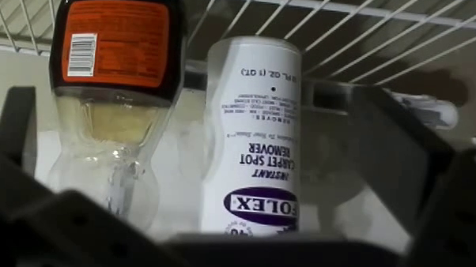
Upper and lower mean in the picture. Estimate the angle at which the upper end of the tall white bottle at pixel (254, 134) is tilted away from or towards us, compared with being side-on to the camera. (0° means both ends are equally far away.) away by 10 degrees
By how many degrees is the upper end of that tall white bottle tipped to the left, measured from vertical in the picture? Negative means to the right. 1
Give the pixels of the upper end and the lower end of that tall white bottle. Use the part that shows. (252, 36) and (255, 237)
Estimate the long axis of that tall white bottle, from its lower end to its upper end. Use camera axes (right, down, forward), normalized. [0.01, -0.99, 0.17]
